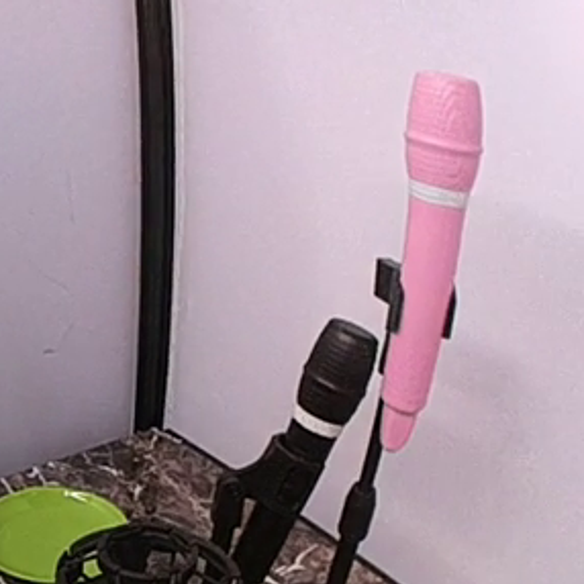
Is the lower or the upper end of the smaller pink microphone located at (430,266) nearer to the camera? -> the upper end
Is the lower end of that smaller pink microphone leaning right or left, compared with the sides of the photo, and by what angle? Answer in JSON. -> {"direction": "left", "degrees": 9}
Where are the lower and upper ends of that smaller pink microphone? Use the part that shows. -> (389,451) and (451,74)
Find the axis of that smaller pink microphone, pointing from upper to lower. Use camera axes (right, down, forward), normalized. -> [-0.11, 0.91, 0.40]
